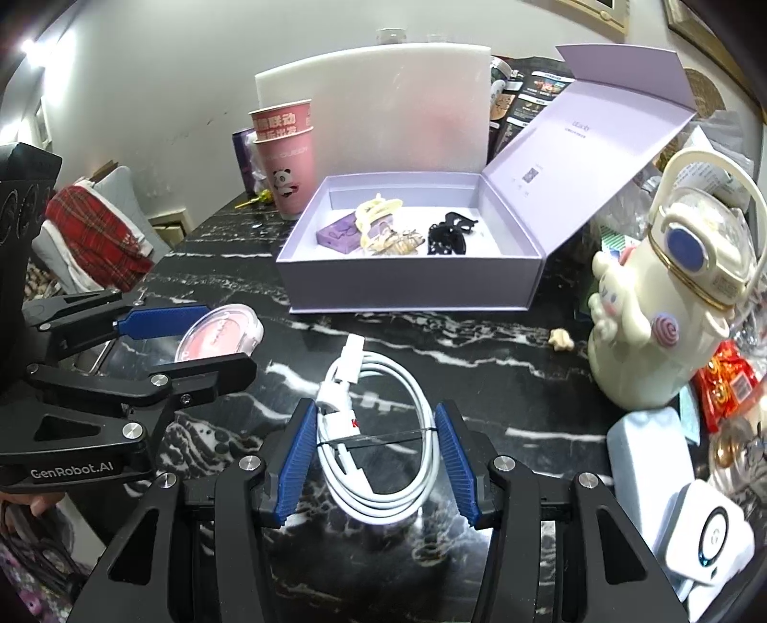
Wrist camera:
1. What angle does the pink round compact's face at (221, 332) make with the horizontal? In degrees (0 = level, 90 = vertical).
10°
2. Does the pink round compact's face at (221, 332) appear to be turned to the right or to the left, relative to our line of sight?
left
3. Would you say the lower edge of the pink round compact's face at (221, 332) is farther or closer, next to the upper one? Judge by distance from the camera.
closer
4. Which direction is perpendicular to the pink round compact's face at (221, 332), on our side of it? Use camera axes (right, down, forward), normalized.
[-0.14, -0.60, -0.79]
